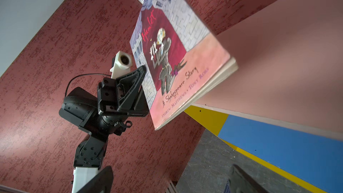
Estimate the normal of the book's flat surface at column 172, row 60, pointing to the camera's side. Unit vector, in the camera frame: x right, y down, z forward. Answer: x=-0.74, y=-0.07, z=-0.67
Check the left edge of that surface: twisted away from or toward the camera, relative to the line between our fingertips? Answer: away
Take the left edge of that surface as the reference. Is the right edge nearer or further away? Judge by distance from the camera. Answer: nearer
